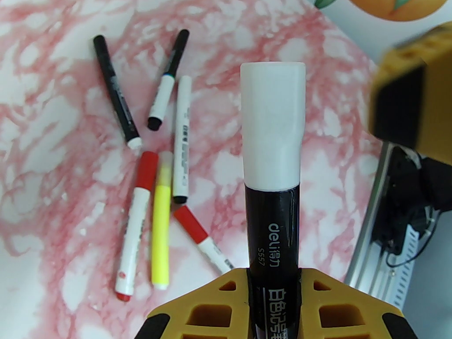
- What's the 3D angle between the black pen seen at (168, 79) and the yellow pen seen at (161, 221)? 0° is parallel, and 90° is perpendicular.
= 6°
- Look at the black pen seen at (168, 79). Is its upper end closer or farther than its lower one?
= farther
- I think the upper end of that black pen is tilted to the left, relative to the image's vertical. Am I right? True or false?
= false
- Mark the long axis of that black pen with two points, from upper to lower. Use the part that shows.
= (185, 29) and (153, 130)
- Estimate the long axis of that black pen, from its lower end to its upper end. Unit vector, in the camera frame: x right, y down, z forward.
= (0.11, -0.92, 0.38)
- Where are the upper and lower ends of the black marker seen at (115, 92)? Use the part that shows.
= (97, 35) and (137, 149)
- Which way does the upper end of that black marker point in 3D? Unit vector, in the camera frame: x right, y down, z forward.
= (-0.48, -0.87, 0.12)
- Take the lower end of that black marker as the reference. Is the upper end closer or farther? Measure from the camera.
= farther
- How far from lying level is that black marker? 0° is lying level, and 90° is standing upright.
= 1°
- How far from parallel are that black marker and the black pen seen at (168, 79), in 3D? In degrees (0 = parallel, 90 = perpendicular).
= 38°
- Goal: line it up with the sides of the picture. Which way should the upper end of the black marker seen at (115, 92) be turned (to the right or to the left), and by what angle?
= turn it to the right by 19°
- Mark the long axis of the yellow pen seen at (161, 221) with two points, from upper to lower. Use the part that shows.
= (166, 151) and (160, 289)
